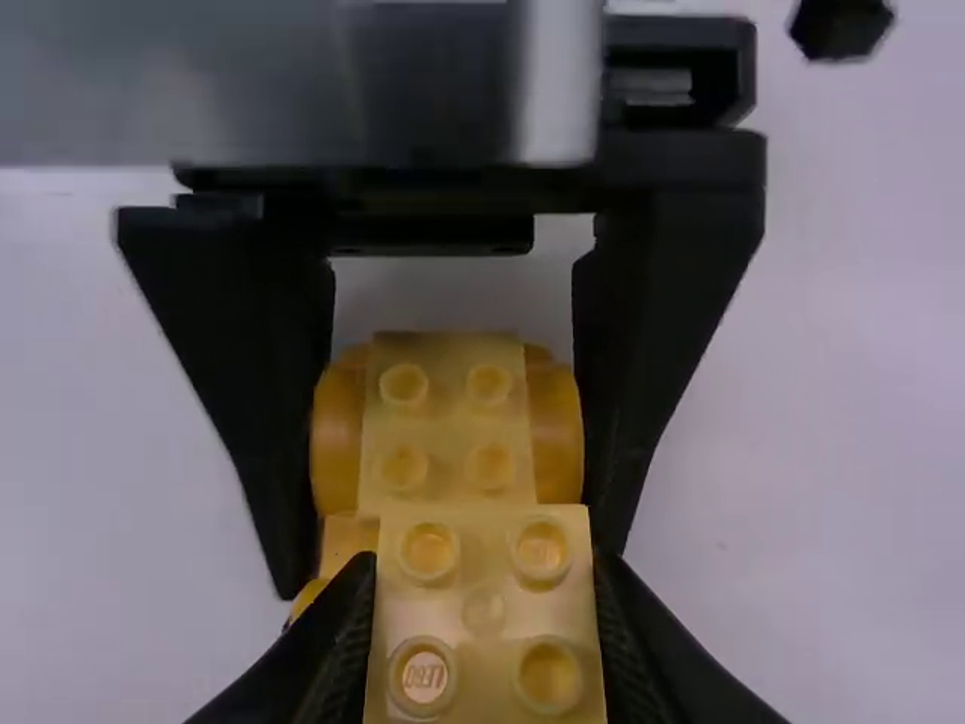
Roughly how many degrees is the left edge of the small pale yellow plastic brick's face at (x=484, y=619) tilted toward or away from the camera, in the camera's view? 3 degrees toward the camera.
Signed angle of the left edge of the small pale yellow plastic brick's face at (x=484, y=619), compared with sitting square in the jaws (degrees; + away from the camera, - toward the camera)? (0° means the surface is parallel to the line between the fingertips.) -4
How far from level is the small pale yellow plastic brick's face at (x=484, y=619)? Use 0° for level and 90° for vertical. 0 degrees.
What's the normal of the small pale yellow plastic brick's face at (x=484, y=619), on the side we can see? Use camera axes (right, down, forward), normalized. [0.05, -0.51, -0.86]
